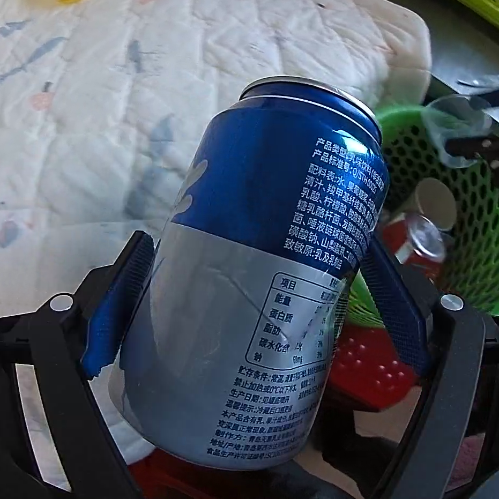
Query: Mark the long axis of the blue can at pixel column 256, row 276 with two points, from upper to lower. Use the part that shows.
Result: column 311, row 79 and column 194, row 464
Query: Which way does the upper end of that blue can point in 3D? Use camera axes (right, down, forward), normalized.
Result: [0.29, -0.96, 0.04]
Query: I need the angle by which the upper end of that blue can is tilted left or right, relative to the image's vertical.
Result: right by 17 deg
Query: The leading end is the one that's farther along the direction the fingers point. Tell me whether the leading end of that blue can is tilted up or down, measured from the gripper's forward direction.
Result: up
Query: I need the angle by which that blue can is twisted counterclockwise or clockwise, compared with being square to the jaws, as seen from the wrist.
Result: clockwise by 20 deg
